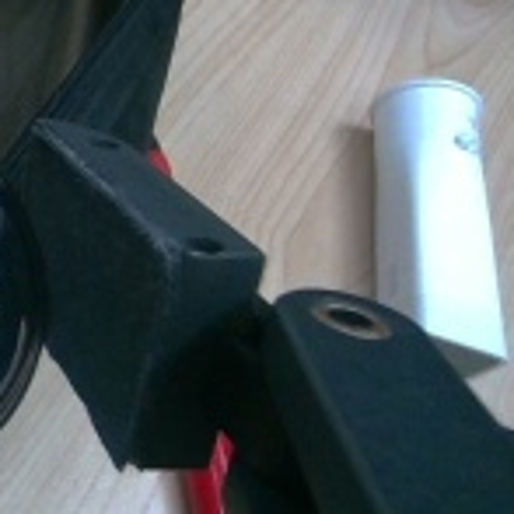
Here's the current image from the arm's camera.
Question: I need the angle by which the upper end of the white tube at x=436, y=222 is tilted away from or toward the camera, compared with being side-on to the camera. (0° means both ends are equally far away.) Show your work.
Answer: Ends: upper x=414, y=81; lower x=459, y=372
Axis, lower to upper (right, down, forward): [0.03, -0.84, 0.55]
Result: 36 degrees away from the camera

